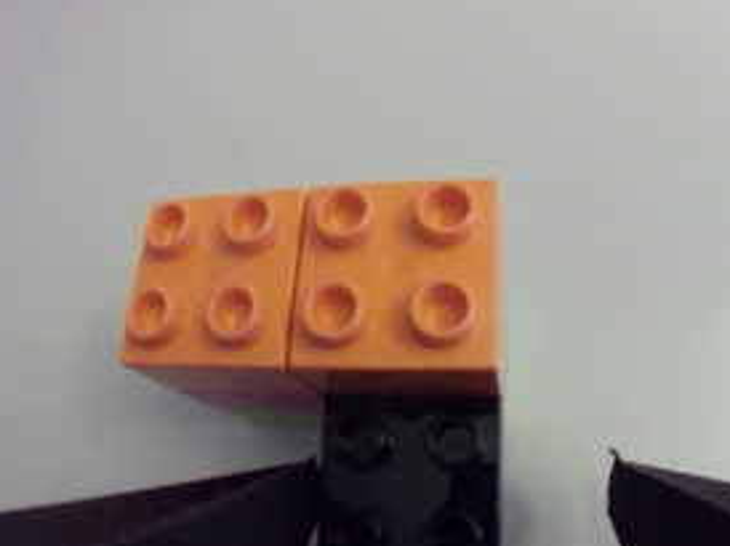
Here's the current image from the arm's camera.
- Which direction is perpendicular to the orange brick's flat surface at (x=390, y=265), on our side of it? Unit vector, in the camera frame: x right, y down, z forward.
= (-0.23, -0.34, -0.91)
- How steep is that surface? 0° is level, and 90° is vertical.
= 3 degrees
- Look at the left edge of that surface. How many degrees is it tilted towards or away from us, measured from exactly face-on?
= 12 degrees away
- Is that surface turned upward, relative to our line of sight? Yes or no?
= Yes
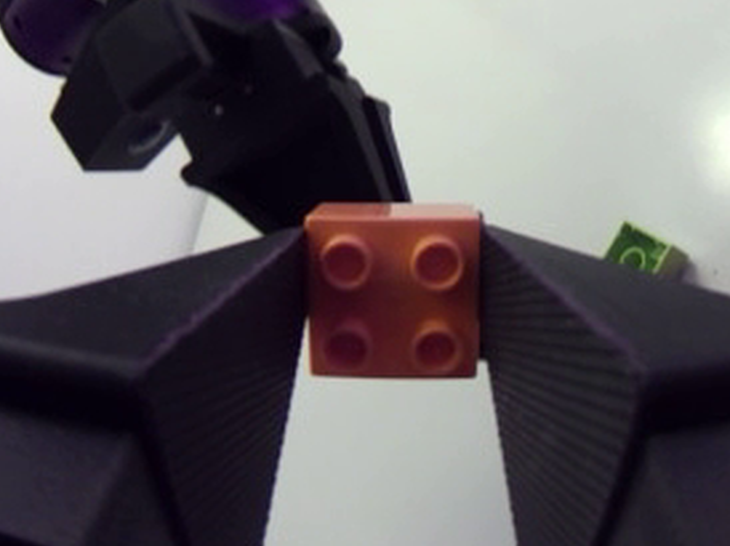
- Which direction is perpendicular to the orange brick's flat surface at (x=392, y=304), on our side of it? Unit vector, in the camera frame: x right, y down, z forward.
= (-0.09, 0.31, -0.95)
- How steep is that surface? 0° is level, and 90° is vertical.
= 61 degrees
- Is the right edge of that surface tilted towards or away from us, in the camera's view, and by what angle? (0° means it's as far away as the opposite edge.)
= 3 degrees towards
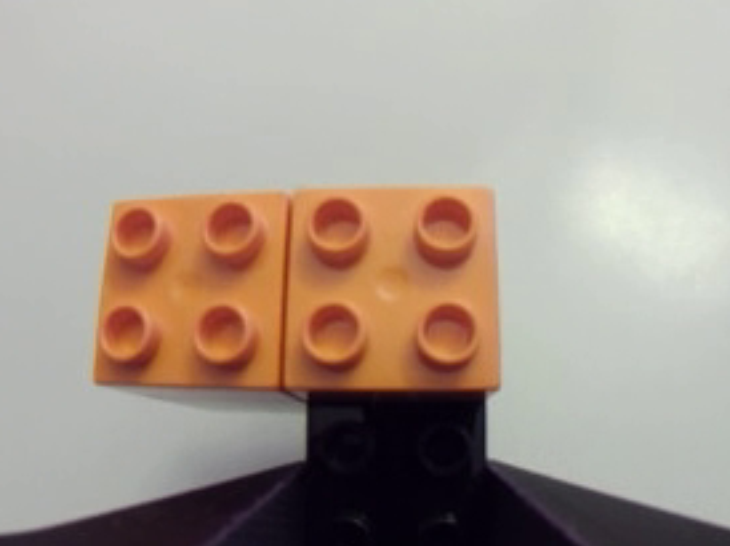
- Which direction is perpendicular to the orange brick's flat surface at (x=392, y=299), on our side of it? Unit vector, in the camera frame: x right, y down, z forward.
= (-0.10, -0.20, -0.98)
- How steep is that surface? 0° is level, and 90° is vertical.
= 17 degrees
